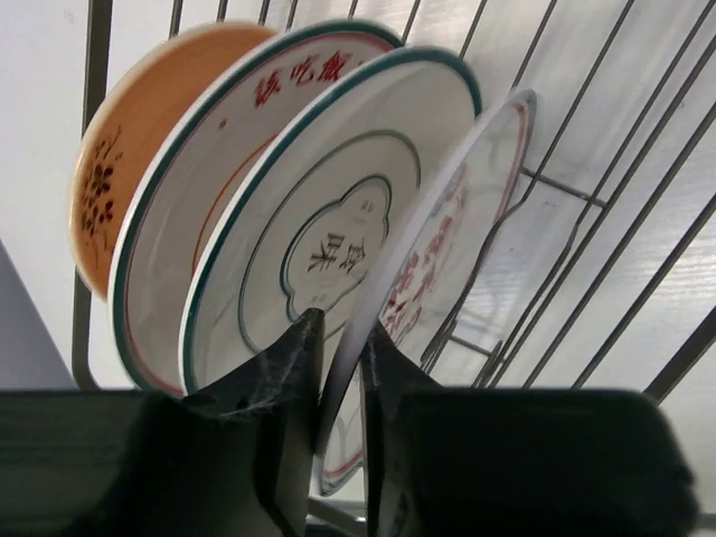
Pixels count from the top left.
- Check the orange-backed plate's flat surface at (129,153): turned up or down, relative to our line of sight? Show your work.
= Normal (right, down, forward): (0.62, 0.52, -0.58)
Result: down
